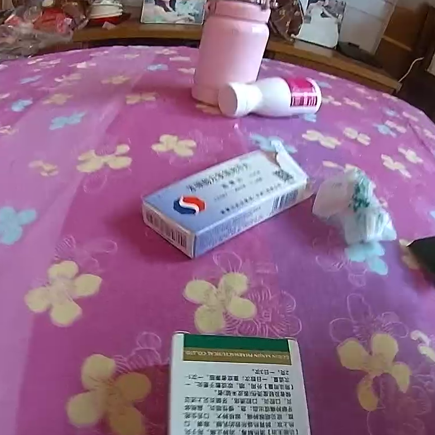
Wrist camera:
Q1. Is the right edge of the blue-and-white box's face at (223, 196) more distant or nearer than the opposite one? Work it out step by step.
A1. Normal (right, down, forward): x=0.15, y=-0.75, z=-0.64
Result: More distant.

